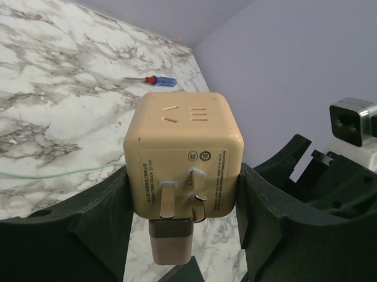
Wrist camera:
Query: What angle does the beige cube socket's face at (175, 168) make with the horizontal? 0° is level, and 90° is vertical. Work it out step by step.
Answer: Normal (right, down, forward): x=0.05, y=0.50, z=-0.86
Up: x=0.74, y=-0.40, z=-0.54
Result: 72 degrees
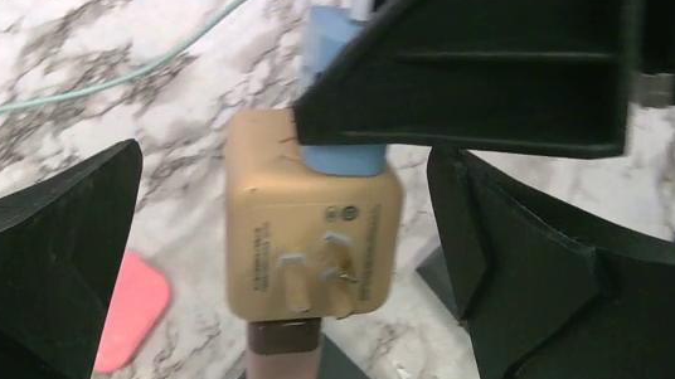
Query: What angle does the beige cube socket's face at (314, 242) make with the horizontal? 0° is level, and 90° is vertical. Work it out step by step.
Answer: Normal (right, down, forward): x=0.19, y=0.48, z=-0.86
Up: x=0.22, y=-0.26, z=-0.94
Result: 44 degrees
